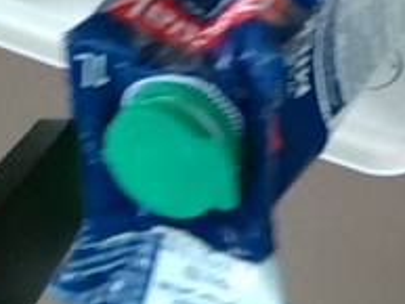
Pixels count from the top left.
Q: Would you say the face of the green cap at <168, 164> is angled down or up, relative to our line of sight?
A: down
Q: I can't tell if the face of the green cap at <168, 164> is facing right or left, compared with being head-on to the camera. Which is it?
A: left
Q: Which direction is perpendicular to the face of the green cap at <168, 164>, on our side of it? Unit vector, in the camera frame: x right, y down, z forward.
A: [-0.43, 0.49, -0.75]
